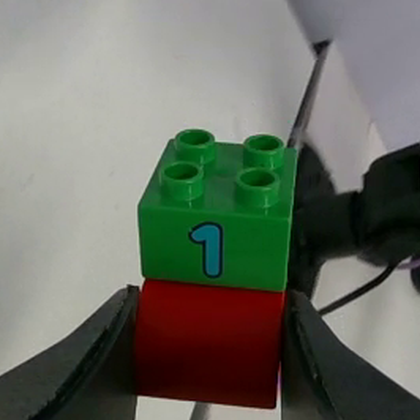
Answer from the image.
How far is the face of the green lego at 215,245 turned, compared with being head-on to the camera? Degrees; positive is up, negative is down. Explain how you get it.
Normal (right, down, forward): (-0.15, 0.51, -0.84)
Result: -35
